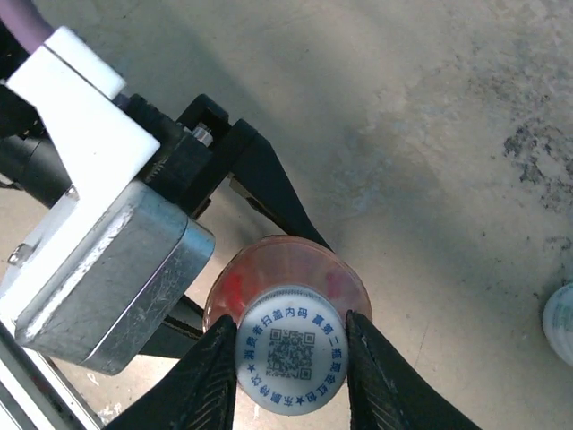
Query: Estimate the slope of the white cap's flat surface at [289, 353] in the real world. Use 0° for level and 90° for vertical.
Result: 3 degrees
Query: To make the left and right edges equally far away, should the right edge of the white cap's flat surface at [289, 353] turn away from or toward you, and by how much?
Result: Turn it toward me by 1 degree
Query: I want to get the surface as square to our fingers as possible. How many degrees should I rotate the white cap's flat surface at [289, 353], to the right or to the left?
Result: Turn it left by 2 degrees
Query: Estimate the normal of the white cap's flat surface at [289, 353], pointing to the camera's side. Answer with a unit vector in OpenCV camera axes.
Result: [0.01, -0.08, -1.00]
